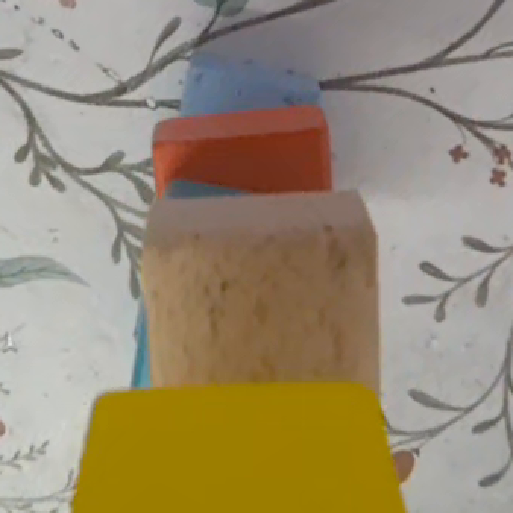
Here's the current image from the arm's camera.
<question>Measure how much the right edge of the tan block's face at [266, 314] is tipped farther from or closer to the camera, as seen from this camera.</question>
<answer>0 deg.</answer>
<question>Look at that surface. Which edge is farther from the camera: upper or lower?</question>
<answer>Lower.</answer>
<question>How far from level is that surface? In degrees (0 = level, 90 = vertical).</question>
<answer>2 deg.</answer>
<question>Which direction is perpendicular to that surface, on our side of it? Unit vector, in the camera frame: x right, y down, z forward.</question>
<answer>x=-0.01, y=0.36, z=-0.93</answer>
